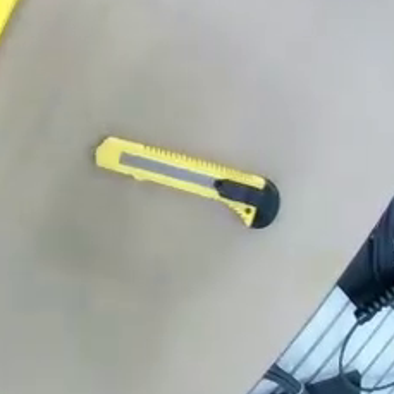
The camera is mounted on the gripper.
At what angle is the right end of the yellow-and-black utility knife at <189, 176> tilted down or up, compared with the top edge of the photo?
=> 18 degrees down
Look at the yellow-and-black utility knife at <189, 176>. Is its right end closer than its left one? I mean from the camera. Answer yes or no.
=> no
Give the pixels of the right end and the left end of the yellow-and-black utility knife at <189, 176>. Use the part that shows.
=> <279, 207> and <97, 146>
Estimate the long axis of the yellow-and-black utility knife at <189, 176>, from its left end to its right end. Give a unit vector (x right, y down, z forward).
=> x=0.92, y=0.30, z=0.24
